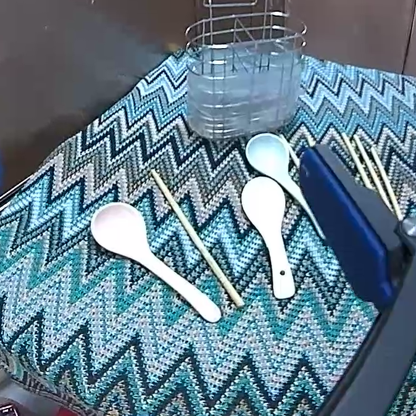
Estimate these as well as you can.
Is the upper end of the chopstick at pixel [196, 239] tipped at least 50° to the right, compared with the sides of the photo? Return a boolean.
False
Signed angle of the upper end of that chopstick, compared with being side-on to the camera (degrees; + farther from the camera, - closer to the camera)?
33
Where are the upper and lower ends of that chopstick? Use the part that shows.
[151, 169] and [242, 306]
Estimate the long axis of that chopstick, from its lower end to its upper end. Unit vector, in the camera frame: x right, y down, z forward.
[-0.48, -0.67, 0.56]
